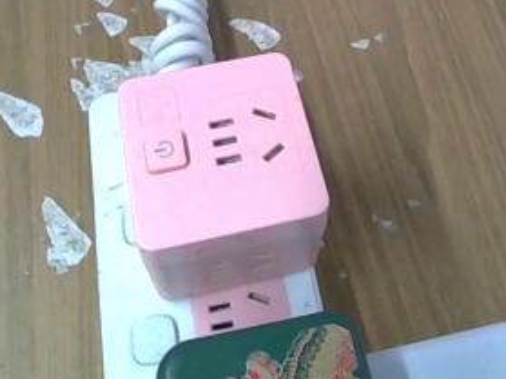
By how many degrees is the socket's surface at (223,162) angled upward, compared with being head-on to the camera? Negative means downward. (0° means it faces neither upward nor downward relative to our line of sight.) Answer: 24
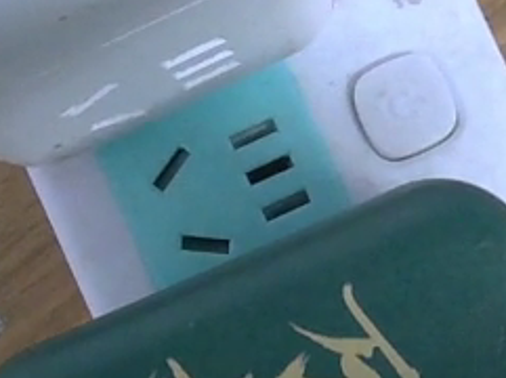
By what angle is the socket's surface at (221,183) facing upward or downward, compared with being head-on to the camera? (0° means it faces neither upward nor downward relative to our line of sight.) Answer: 2° upward
